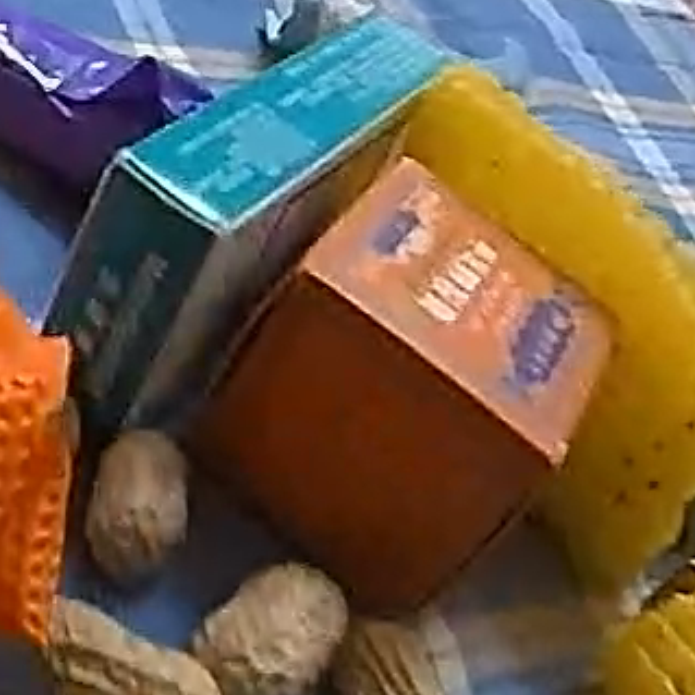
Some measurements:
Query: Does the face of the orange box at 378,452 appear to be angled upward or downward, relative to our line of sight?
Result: downward
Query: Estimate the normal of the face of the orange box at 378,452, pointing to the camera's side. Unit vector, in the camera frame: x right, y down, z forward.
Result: x=-0.36, y=0.47, z=-0.81
